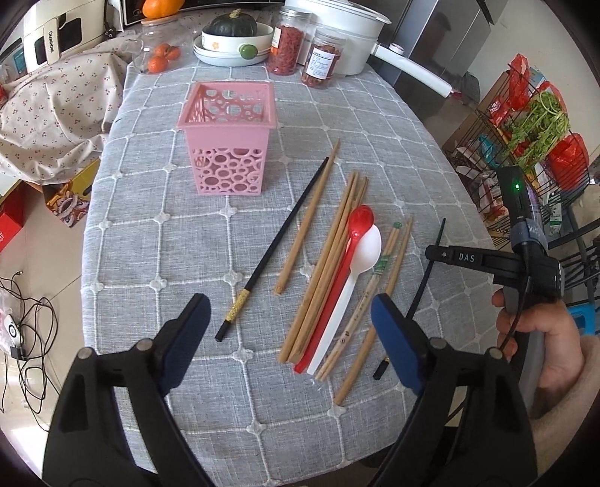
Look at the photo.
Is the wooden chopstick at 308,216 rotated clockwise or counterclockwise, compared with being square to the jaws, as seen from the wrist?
CW.

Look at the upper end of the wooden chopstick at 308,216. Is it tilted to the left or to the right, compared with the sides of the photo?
Right.

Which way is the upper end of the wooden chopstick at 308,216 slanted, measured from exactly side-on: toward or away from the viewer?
Away.

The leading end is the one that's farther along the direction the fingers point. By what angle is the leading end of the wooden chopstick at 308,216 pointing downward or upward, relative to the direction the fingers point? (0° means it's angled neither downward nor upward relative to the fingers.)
45 degrees up.

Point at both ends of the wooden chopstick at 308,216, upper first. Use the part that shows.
339,139 and 276,294

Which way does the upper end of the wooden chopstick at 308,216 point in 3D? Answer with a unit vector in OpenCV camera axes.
x=0.33, y=-0.82, z=0.46

